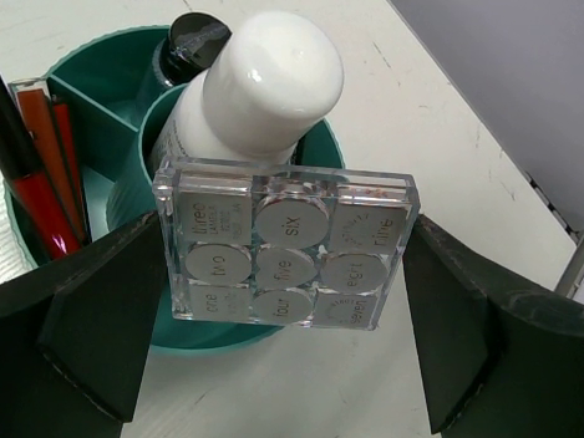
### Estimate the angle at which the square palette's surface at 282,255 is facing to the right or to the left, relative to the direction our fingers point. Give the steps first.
Normal (right, down, forward): x=-0.01, y=0.70, z=-0.71
Fingers: x=0.02, y=-0.83, z=0.55
Result: 1° to the right

